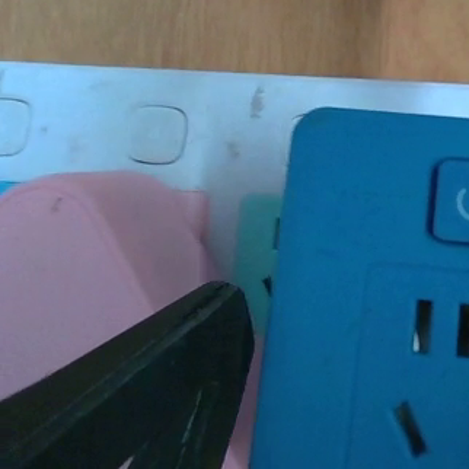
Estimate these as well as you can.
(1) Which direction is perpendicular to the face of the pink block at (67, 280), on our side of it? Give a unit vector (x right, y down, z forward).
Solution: [-0.37, 0.09, -0.92]
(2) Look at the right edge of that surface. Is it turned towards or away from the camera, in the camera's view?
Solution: Towards the camera
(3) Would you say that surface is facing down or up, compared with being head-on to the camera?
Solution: Down
